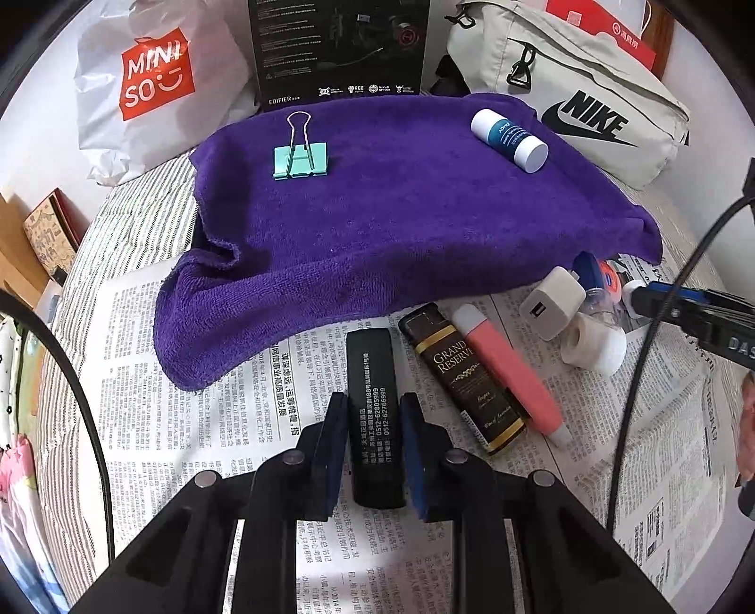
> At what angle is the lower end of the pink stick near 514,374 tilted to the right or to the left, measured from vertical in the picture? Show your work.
Ends: lower 565,444; upper 458,307
Result: Right by 38 deg
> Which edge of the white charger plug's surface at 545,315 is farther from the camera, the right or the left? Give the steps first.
Normal (right, down, forward): (-0.81, 0.47, -0.37)
Result: Left
